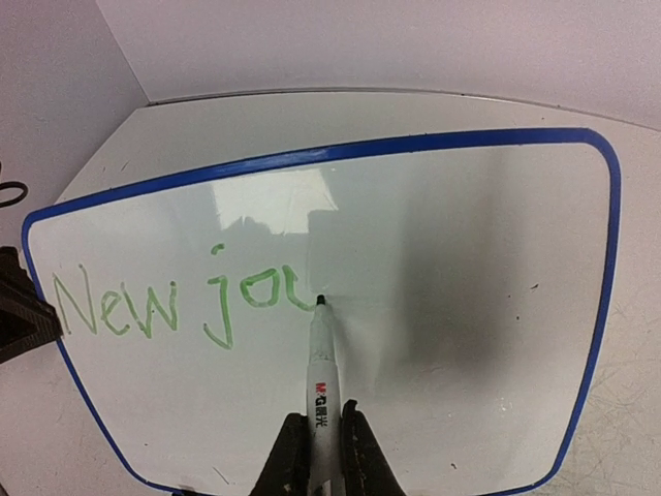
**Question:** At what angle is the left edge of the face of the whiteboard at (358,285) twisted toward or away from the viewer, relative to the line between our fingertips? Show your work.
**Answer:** Normal (right, down, forward): [-0.11, 0.30, -0.95]
Line between the fingertips: [1.00, -0.01, 0.02]
Result: 8° away

